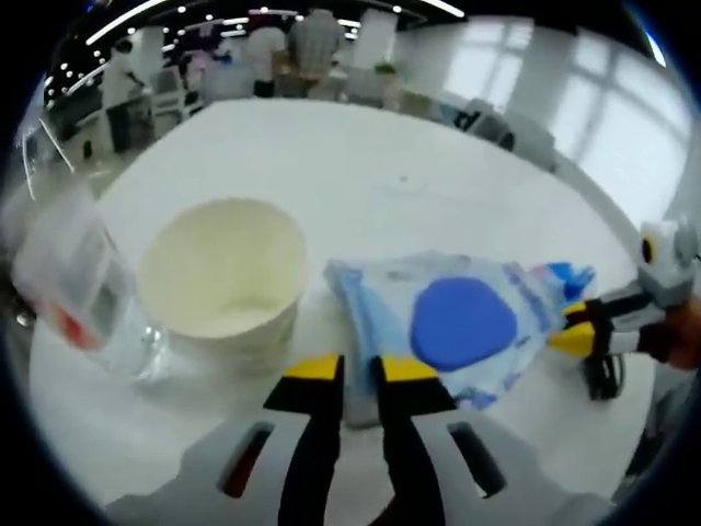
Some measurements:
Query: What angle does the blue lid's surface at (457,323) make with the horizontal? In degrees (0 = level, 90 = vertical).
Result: 2°.
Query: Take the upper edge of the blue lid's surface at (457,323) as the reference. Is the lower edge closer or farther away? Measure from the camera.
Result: Closer.
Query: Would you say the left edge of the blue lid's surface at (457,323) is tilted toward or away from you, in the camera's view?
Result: Toward.
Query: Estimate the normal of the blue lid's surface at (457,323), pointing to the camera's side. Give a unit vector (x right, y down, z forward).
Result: [0.19, -0.63, -0.76]
